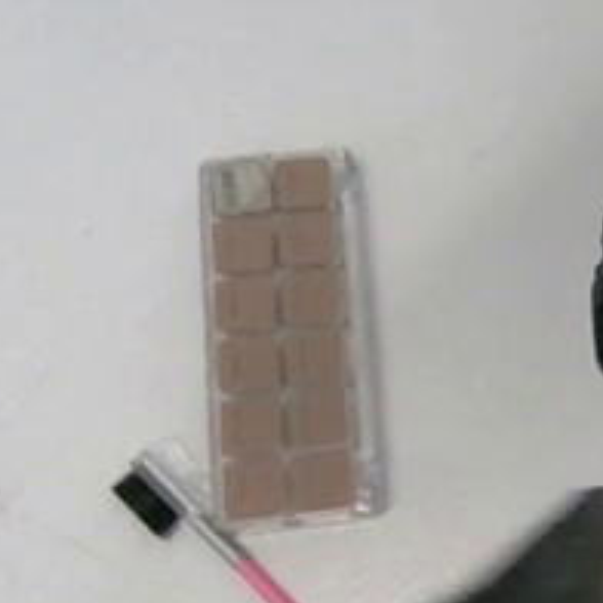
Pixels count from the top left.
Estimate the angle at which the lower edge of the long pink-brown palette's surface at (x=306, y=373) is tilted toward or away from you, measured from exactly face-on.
toward by 17°
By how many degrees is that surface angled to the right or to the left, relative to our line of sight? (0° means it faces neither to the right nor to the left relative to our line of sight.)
left by 11°
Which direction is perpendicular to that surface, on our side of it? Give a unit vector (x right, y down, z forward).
x=-0.18, y=-0.34, z=-0.92
